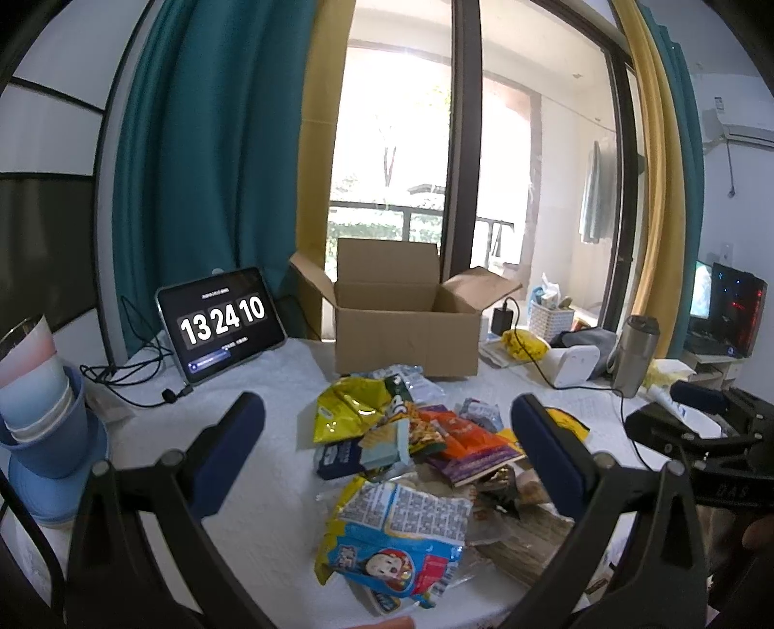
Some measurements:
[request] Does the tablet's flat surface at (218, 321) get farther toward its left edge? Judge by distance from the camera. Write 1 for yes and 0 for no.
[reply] 0
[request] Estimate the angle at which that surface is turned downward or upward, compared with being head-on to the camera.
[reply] Upward by 19°.
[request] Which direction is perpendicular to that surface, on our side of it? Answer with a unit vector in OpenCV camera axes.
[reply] [0.82, -0.31, -0.48]
